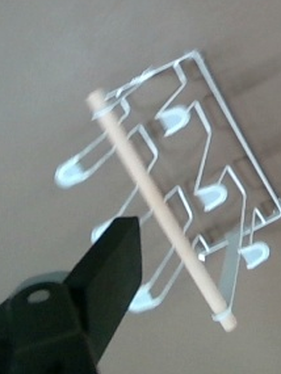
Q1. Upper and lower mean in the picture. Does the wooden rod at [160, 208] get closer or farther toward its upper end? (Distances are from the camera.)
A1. closer

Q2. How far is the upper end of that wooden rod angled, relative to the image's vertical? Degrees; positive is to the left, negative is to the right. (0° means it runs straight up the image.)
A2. 31

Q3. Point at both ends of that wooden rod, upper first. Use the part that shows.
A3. [91, 92] and [232, 329]

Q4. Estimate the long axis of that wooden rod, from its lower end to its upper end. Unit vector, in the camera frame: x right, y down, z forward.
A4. x=-0.51, y=-0.84, z=-0.20

